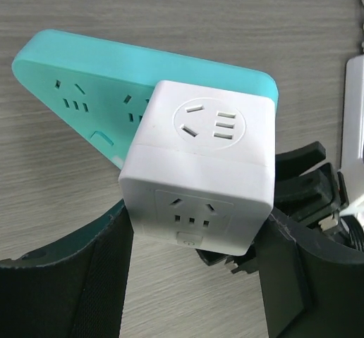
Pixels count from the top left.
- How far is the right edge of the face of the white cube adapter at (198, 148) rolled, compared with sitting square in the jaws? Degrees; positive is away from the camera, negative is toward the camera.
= 3
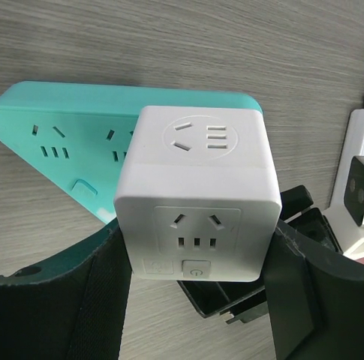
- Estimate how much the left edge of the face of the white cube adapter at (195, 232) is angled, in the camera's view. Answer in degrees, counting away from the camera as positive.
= 2
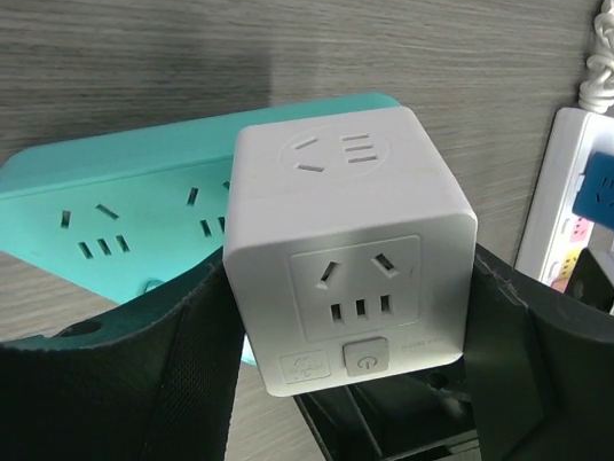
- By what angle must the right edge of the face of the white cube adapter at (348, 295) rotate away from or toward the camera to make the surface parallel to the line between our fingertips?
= Turn it 10° toward the camera.
